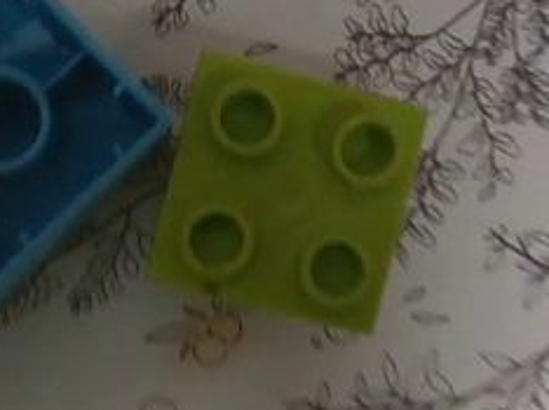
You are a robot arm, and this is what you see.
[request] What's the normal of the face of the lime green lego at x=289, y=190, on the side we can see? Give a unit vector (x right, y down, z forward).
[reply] [0.08, 0.01, -1.00]
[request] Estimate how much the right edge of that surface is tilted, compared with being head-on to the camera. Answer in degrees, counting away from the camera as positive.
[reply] 6
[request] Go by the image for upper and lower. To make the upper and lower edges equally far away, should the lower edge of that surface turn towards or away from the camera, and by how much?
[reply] 0 degrees
